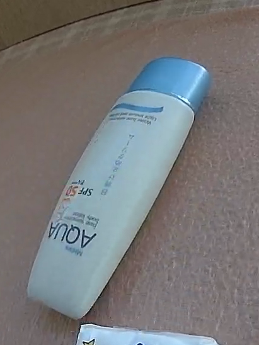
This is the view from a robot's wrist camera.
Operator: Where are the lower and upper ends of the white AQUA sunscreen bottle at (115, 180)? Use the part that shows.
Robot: (53, 309) and (186, 57)
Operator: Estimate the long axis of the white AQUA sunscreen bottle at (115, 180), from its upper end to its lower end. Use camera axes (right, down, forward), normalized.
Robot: (-0.42, 0.83, -0.36)
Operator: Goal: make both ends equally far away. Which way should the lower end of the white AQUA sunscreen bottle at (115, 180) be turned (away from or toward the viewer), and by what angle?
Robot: Turn it 22° away from the viewer
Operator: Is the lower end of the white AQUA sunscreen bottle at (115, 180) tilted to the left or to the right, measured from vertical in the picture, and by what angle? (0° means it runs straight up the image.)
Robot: 28° left
